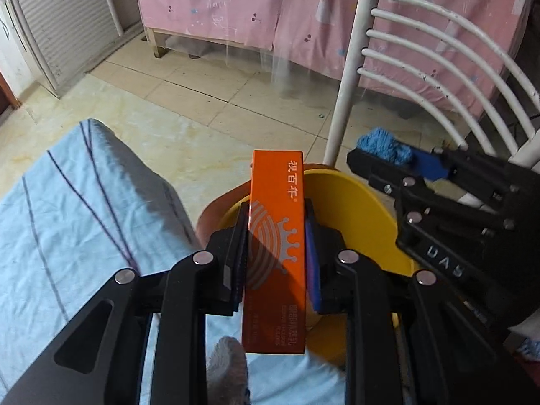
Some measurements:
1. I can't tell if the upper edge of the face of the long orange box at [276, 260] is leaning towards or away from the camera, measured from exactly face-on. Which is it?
away from the camera
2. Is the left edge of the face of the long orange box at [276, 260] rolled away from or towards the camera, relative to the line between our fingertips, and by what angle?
0°
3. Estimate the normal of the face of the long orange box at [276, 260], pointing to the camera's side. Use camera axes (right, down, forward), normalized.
[-0.01, -0.39, -0.92]
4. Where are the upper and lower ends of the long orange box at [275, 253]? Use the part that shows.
[277, 150] and [272, 354]
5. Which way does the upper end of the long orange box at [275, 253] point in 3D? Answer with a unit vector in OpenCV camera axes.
[0.04, -0.92, 0.39]
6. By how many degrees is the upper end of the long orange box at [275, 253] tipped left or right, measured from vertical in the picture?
right by 2°
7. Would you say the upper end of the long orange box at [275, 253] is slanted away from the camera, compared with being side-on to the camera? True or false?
true
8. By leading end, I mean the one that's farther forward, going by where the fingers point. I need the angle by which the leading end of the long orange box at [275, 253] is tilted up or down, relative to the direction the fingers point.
up by 39°
